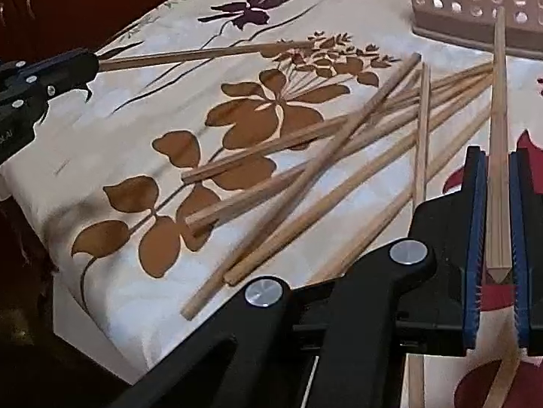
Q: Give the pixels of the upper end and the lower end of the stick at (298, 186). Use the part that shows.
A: (418, 55) and (186, 318)
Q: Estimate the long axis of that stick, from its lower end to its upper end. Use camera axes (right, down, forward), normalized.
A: (0.65, -0.71, 0.26)
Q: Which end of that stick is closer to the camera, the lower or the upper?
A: The lower end.
